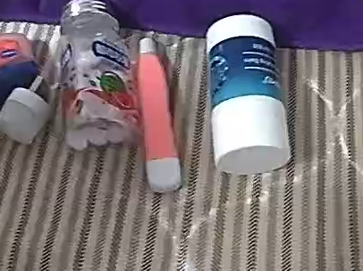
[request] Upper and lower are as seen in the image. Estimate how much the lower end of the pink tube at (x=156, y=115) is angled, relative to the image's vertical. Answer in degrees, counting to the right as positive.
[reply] 6
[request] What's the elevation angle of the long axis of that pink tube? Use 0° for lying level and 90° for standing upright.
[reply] 1°
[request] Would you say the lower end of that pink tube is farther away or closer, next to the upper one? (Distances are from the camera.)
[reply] Closer
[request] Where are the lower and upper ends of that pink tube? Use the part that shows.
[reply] (x=165, y=192) and (x=148, y=38)
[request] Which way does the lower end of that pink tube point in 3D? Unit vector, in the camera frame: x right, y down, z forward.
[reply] x=0.12, y=0.88, z=-0.46
